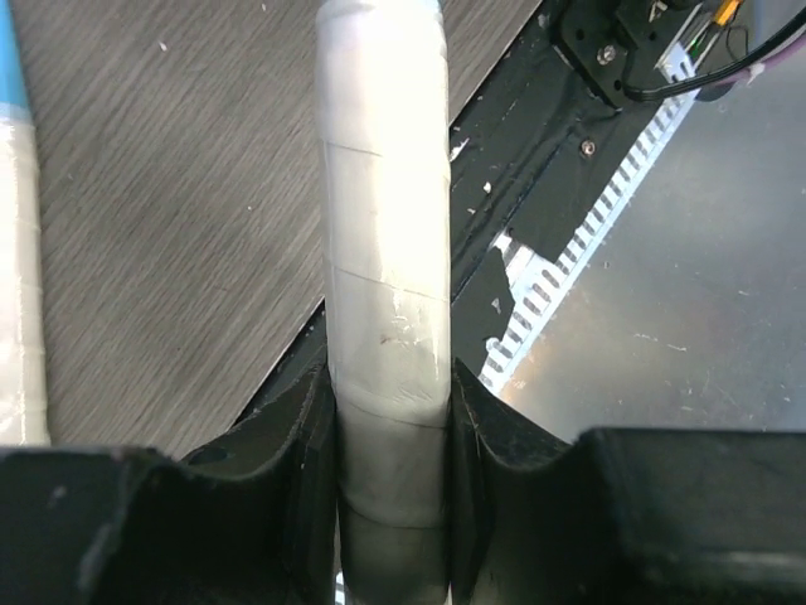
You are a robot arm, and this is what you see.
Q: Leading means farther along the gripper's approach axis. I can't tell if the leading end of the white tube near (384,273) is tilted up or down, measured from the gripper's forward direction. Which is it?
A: Up.
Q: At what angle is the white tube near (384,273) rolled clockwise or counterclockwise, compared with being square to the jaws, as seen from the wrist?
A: 2° counterclockwise.
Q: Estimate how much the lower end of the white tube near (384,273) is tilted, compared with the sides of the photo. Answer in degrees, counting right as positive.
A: 2
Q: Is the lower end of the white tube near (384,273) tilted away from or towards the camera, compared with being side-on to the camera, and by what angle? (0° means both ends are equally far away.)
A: 9° away.
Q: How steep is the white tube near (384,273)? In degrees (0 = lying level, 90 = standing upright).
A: 1°.
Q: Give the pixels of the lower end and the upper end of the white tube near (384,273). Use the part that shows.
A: (394,529) and (374,0)
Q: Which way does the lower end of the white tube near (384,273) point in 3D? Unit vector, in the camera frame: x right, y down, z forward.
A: [0.03, 0.98, 0.18]
